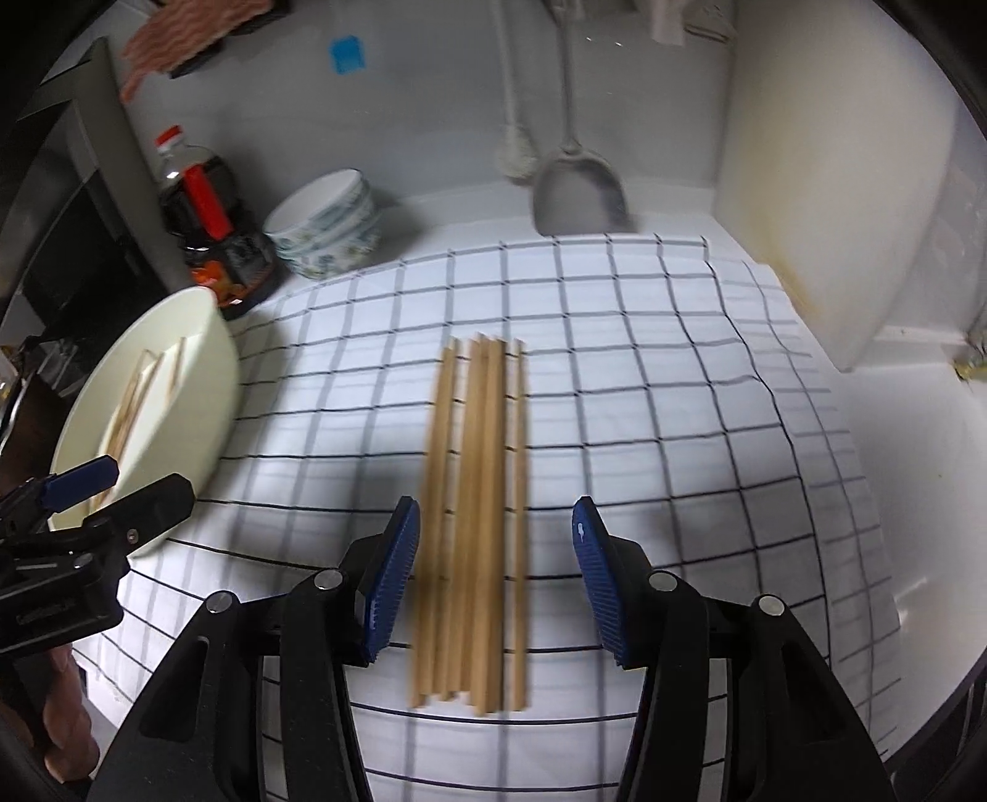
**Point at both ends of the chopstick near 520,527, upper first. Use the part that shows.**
519,340 and 518,710

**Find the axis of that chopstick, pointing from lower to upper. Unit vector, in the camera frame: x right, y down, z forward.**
[0.03, -0.80, 0.60]

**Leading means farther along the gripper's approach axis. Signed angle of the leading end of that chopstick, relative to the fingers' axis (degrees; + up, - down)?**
41

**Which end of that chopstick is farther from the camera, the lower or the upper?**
The upper end

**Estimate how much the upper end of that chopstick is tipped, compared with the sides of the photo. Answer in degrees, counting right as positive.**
0

